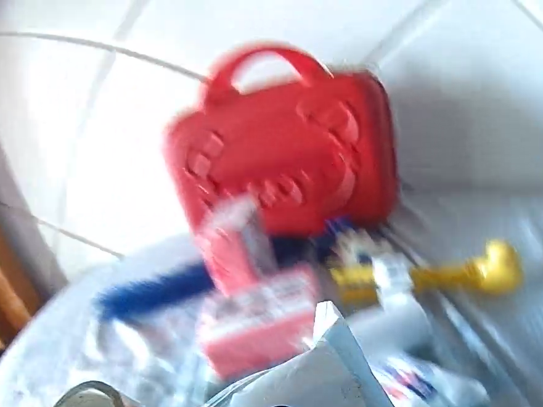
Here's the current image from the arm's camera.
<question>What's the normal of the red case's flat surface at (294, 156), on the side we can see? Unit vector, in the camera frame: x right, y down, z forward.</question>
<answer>[-0.23, 0.26, -0.94]</answer>
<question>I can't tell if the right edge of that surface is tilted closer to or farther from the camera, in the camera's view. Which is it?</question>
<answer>Closer</answer>
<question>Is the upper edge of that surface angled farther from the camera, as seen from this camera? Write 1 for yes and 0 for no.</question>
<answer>0</answer>
